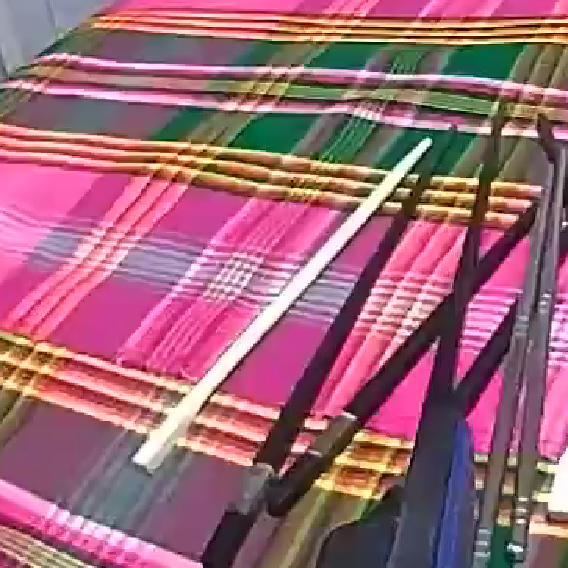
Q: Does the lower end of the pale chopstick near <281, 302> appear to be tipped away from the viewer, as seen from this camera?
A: no
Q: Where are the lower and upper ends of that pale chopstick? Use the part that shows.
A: <137, 466> and <429, 140>
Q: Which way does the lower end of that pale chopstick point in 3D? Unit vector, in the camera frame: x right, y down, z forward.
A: [-0.55, 0.60, -0.58]
